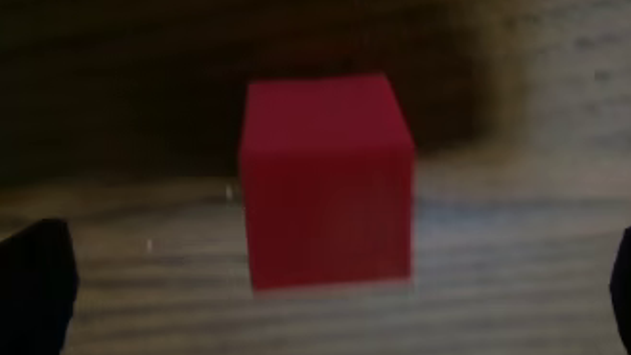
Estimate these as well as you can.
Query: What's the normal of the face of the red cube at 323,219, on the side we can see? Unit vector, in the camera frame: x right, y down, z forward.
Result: (0.06, 0.47, -0.88)
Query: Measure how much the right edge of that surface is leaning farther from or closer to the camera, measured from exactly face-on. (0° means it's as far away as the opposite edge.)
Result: 5 degrees farther from the camera
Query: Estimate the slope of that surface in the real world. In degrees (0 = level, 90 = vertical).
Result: 1 degree
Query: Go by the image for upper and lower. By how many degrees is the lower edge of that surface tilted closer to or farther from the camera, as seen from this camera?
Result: 32 degrees farther from the camera
